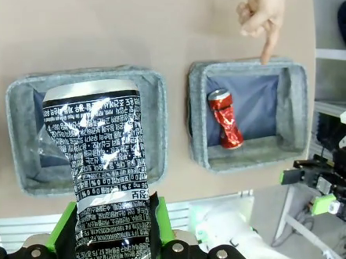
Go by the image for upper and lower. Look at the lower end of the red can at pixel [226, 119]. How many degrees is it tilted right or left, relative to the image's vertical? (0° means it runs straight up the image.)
15° right
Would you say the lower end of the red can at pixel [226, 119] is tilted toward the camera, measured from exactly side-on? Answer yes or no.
no
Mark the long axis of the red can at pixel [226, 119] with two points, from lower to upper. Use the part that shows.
[233, 149] and [217, 89]
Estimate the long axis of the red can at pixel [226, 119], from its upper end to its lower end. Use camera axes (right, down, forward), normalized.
(0.31, 0.89, 0.34)
